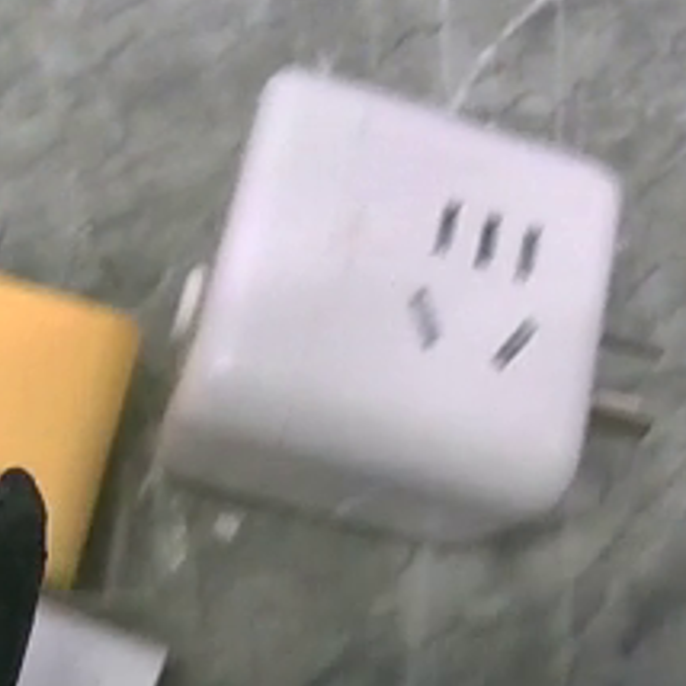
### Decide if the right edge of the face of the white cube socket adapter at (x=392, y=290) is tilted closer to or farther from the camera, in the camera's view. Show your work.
Normal (right, down, forward): (0.20, -0.25, -0.95)
Result: Farther.

